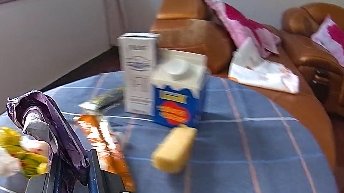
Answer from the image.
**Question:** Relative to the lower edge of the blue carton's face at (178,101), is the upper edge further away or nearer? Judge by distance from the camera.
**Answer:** Nearer

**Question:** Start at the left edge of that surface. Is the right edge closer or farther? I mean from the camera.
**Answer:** Closer

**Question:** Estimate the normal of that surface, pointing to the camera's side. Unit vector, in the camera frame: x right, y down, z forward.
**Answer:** [-0.34, 0.41, -0.85]

